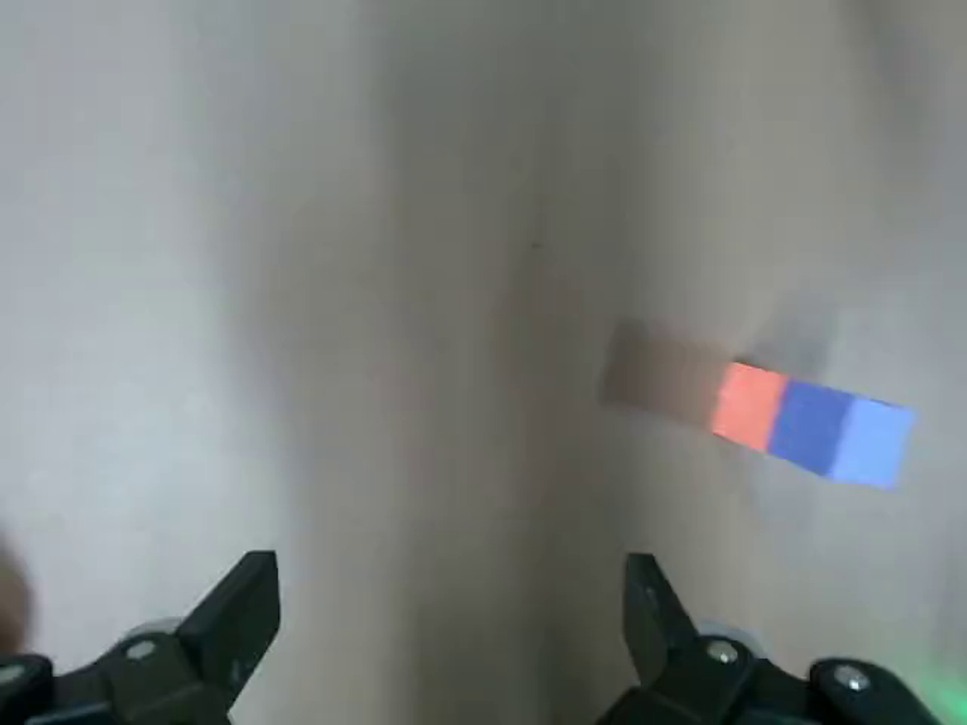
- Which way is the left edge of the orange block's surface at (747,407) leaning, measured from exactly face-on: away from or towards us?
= away from us
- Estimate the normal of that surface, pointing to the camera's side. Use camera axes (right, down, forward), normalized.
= x=-0.92, y=-0.18, z=-0.34
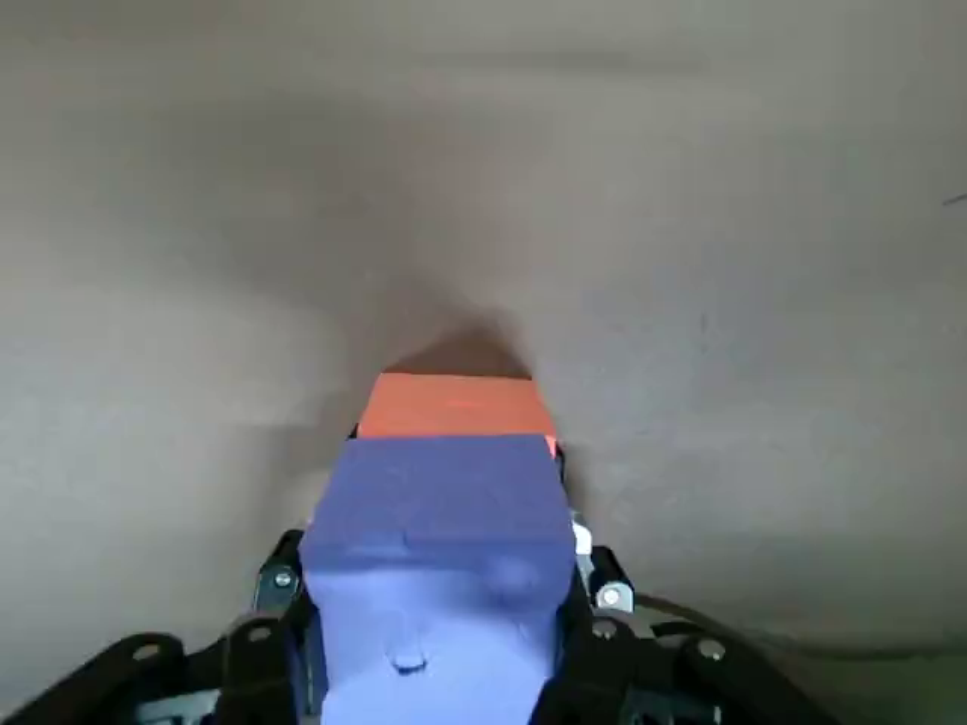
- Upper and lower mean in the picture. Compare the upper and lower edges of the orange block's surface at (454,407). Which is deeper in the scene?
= the upper edge
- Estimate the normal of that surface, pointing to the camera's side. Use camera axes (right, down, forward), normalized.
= x=0.08, y=-0.95, z=-0.29
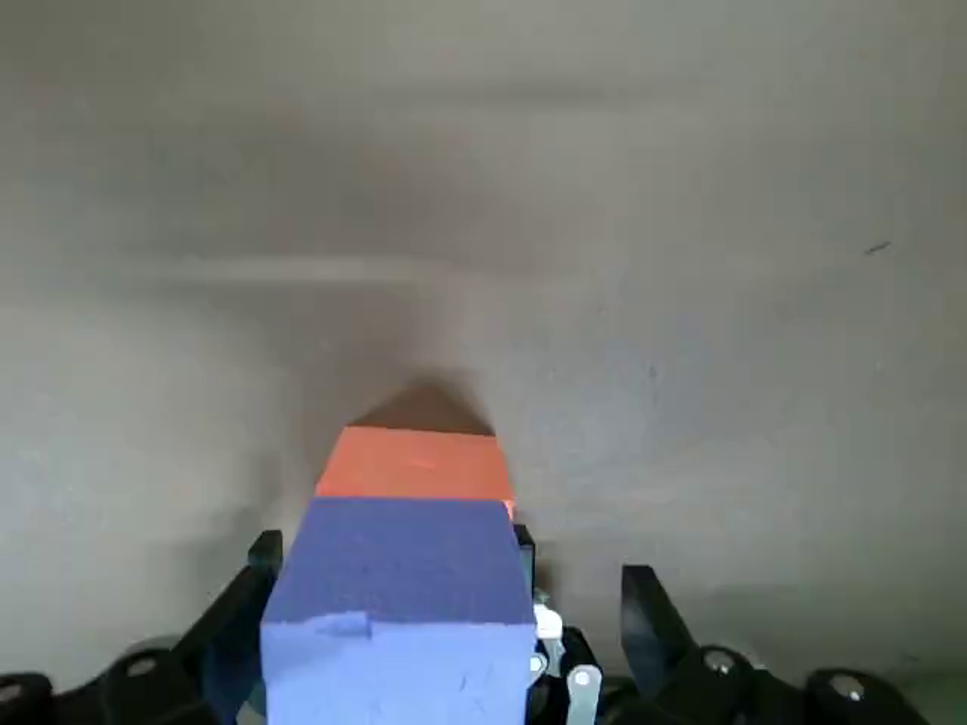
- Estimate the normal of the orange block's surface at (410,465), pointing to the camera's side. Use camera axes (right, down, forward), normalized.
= x=0.11, y=-0.98, z=-0.16
